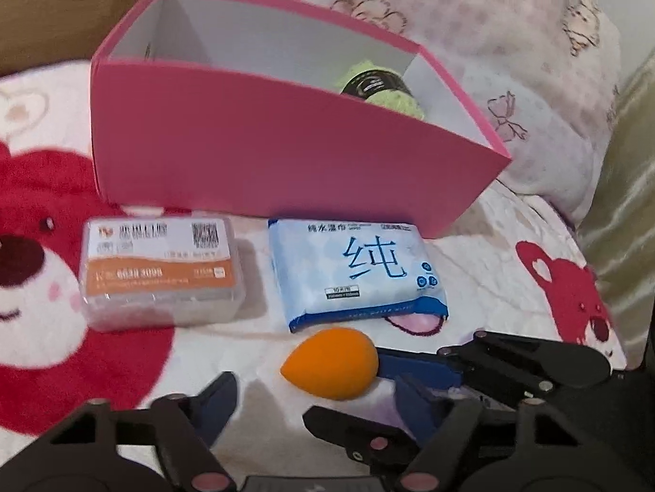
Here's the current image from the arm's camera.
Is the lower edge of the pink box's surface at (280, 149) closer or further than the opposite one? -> further
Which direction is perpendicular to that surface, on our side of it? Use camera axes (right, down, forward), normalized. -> x=0.16, y=0.82, z=-0.55
